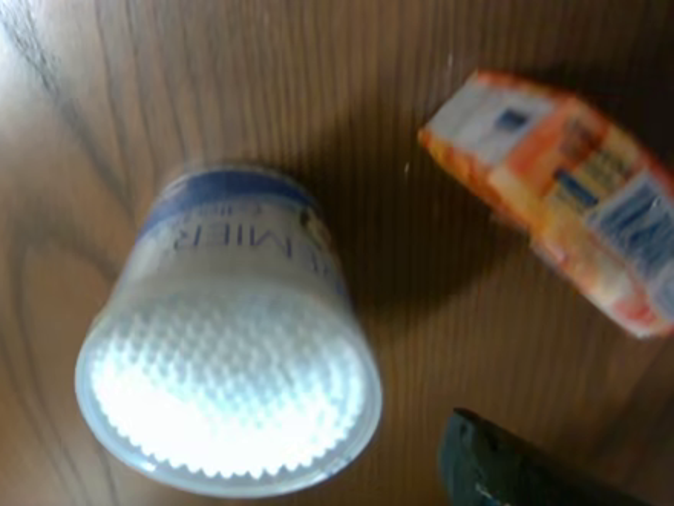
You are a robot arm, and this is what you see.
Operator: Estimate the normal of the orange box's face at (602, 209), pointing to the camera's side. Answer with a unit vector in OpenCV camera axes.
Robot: x=0.18, y=0.44, z=-0.88
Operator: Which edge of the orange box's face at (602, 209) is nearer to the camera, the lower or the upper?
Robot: upper
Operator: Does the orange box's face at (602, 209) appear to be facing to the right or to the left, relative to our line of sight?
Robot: right
